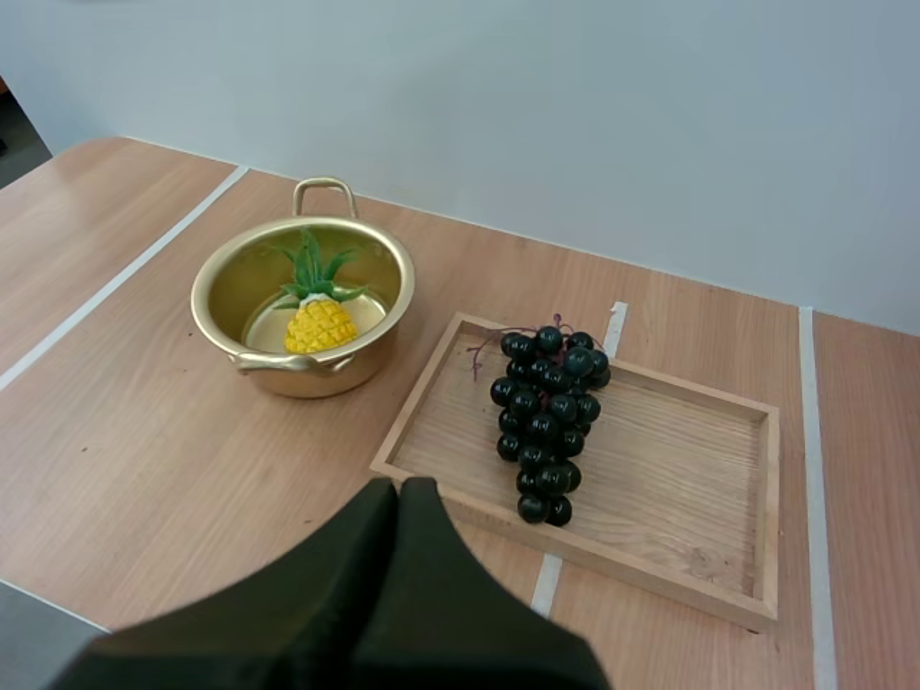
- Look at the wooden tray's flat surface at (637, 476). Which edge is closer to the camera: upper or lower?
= The lower edge
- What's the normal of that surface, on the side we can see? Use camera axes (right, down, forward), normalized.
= (0.01, -0.66, -0.76)
